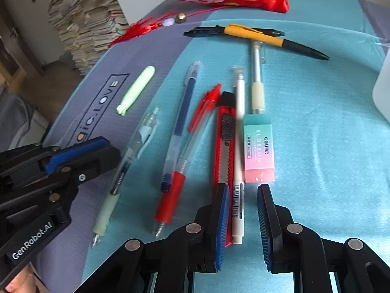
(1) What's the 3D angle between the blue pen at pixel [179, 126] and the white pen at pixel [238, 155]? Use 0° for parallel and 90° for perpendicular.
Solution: 2°
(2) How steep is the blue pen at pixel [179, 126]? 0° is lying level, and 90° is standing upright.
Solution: 4°
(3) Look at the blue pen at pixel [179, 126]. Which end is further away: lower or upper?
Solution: upper
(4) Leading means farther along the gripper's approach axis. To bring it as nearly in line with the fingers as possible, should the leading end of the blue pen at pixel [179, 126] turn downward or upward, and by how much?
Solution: turn it down by 41°
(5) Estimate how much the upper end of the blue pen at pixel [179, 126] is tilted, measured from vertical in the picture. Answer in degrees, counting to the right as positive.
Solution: 14
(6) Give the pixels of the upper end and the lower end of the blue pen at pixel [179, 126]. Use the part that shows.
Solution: [197, 60] and [165, 193]
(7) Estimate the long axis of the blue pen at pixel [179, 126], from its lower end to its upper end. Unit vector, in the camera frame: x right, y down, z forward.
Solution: (0.14, -0.85, 0.51)
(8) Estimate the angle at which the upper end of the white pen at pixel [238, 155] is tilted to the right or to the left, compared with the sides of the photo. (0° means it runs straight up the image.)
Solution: right by 1°
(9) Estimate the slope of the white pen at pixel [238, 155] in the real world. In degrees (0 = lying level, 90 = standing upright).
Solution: 2°
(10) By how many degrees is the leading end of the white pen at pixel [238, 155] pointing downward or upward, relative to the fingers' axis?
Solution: up by 43°
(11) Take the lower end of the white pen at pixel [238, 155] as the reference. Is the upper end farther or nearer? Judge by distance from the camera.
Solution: farther
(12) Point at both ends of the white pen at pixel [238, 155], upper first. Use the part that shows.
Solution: [240, 66] and [237, 244]
